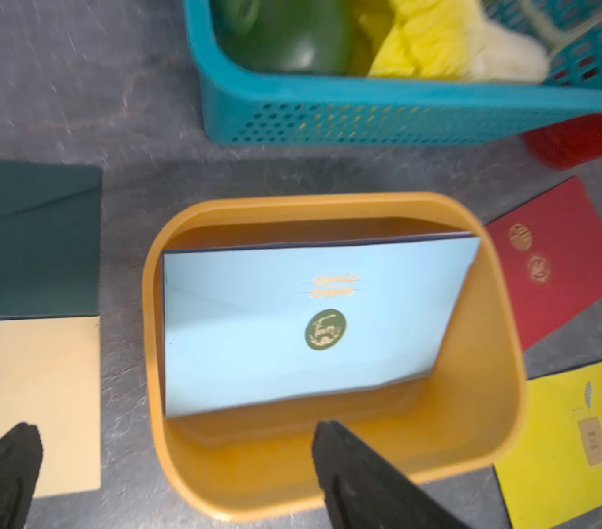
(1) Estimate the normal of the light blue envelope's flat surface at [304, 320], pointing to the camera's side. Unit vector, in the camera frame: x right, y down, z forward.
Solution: x=0.54, y=0.33, z=-0.77
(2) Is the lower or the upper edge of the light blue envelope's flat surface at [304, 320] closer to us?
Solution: The upper edge.
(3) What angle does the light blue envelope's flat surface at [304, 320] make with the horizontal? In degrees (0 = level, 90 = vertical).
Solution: 28 deg.
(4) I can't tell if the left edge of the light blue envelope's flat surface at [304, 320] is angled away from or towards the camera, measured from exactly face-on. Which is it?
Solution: Towards the camera.
